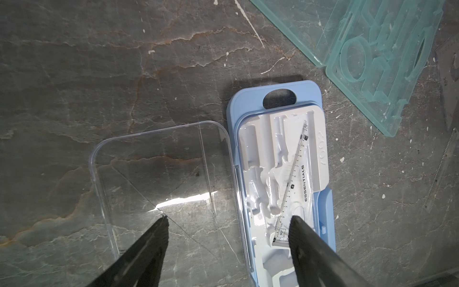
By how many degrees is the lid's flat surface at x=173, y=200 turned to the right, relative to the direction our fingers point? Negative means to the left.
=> 21
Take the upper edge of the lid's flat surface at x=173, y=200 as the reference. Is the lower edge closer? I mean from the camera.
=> No
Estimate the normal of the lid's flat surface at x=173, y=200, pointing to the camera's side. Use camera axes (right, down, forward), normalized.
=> [0.33, 0.11, -0.94]
